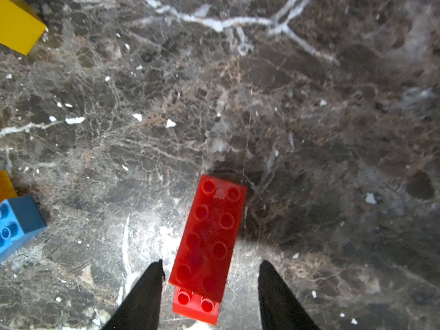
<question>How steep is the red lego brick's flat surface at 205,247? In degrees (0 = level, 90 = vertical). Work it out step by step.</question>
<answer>Normal (right, down, forward): x=0.08, y=-0.35, z=-0.93
Up: x=-0.10, y=0.03, z=-0.99
Result: 25°</answer>
